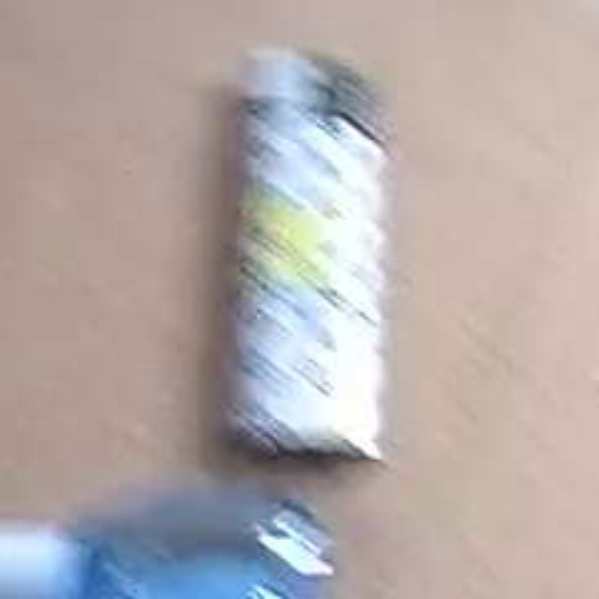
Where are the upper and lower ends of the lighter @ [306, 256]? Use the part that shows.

[305, 51] and [303, 462]

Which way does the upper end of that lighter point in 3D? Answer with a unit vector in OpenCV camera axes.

(0.01, -0.83, 0.56)

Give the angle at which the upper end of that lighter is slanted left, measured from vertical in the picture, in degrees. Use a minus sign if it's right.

0

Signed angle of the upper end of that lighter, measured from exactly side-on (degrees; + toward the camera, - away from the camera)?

-37

